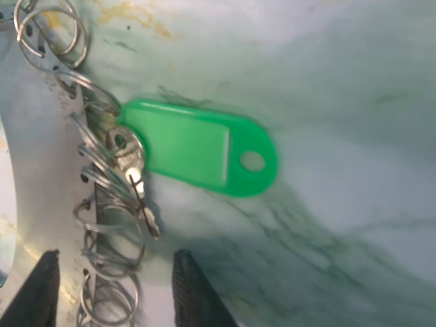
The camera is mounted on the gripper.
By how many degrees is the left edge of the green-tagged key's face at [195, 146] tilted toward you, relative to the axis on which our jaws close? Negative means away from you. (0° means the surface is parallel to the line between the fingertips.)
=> -33
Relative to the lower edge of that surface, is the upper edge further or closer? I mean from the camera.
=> closer
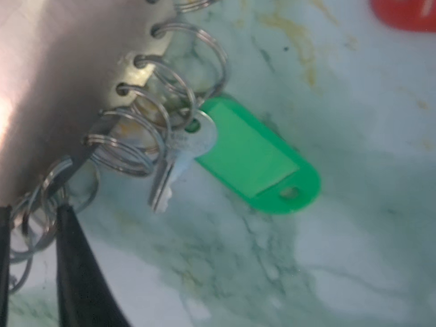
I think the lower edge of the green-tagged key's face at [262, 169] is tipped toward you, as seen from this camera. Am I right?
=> no
